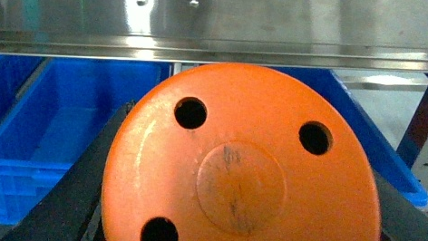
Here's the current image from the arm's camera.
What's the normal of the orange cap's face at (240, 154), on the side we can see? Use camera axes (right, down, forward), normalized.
(0.10, -0.07, -0.99)
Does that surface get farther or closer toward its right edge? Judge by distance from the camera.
farther
